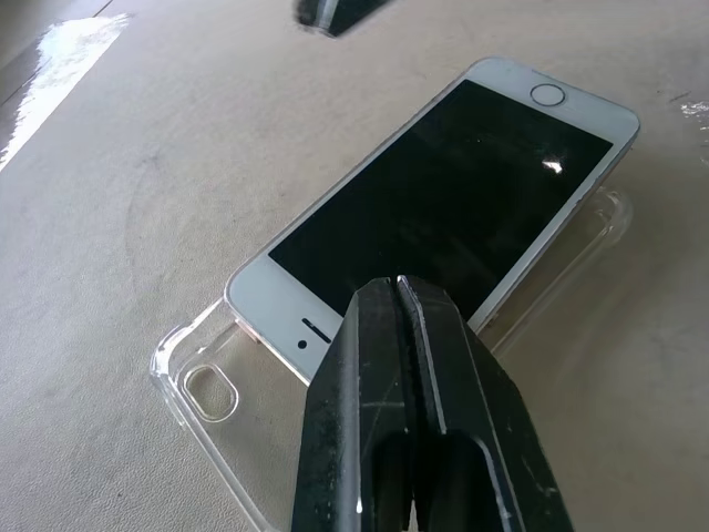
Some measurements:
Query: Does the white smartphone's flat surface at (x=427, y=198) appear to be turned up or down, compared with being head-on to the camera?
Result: Up.
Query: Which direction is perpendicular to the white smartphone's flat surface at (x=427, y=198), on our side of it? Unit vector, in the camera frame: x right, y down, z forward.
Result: (-0.13, -0.53, -0.84)
